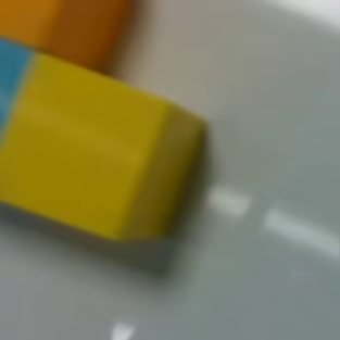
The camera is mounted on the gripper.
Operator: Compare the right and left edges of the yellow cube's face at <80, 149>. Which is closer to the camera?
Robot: right
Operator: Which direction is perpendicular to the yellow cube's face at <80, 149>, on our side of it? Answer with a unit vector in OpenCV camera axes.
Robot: [-0.10, -0.08, -0.99]
